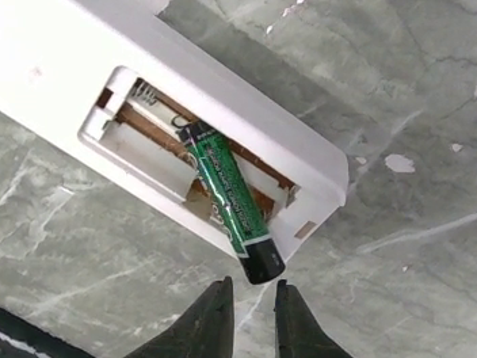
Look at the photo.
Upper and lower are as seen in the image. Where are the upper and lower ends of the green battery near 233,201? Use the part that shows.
197,120 and 269,280
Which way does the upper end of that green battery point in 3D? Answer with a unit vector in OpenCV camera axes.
x=-0.41, y=-0.91, z=-0.10
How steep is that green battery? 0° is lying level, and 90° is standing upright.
21 degrees
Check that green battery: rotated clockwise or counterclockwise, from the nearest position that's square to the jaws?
CCW
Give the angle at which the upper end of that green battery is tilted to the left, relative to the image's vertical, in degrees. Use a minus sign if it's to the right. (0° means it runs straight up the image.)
24
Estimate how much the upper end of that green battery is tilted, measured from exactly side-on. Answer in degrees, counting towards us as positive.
8
